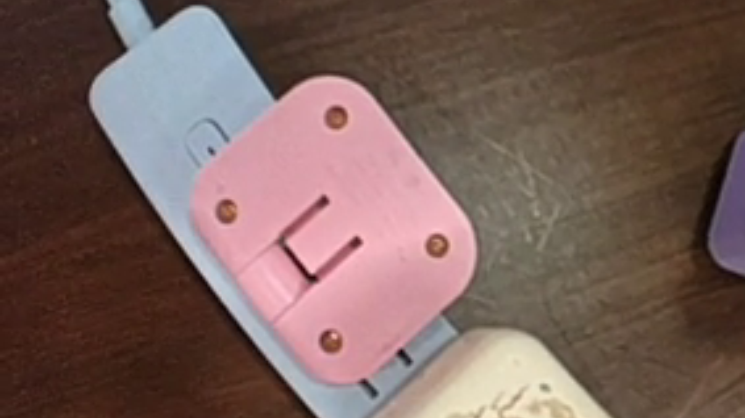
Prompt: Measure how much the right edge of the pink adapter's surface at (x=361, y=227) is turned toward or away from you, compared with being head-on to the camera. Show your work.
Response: Normal (right, down, forward): (-0.03, -0.04, -1.00)
Result: 2° toward me

